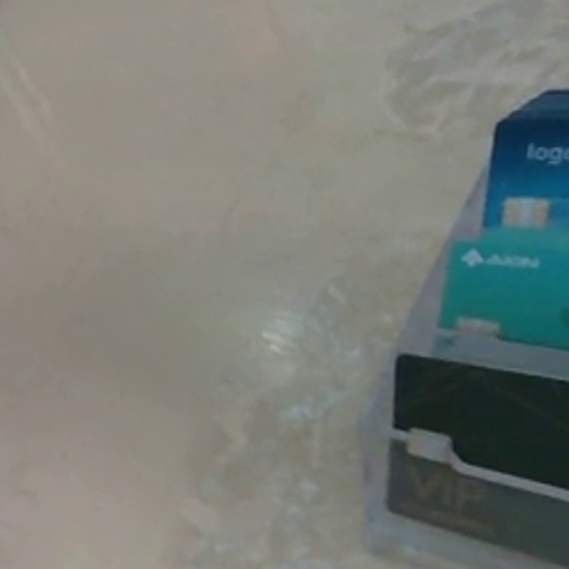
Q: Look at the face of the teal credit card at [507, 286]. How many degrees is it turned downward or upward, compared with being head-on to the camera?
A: 4 deg up
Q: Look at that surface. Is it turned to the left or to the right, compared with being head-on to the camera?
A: left
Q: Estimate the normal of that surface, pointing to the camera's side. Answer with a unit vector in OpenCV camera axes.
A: (-0.37, -0.08, -0.92)
